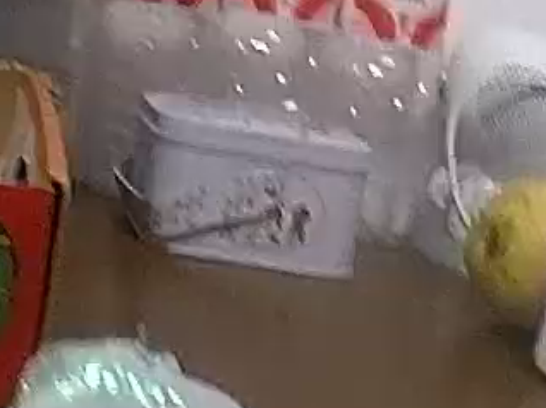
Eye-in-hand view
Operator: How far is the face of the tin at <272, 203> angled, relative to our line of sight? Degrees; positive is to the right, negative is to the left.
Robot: 16
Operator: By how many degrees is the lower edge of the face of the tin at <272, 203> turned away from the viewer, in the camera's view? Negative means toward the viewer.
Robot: 12
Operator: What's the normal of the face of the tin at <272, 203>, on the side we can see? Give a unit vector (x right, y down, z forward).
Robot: (0.28, 0.20, -0.94)
